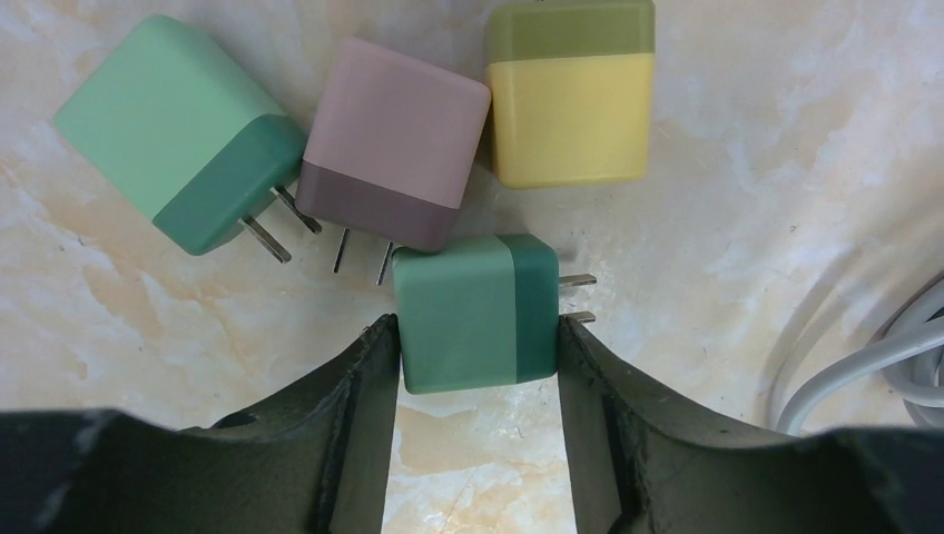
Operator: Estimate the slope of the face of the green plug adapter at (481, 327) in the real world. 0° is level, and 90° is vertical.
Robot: 4 degrees
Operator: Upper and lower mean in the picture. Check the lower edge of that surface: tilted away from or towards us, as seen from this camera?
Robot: away
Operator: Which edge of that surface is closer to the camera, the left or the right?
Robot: left
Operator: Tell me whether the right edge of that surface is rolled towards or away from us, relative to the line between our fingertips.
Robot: away
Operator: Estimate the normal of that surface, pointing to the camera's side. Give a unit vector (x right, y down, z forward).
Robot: [0.12, 0.27, -0.95]
